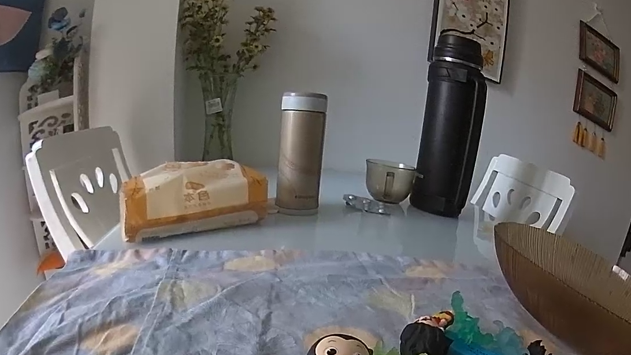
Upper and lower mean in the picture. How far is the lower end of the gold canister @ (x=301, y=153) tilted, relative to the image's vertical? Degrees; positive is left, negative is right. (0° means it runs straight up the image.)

6

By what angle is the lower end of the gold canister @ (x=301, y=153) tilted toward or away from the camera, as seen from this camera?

5 degrees away from the camera

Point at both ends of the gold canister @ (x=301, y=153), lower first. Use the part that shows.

(x=295, y=215) and (x=308, y=92)

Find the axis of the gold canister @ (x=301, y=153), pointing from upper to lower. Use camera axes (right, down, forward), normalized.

(-0.11, 0.98, 0.15)

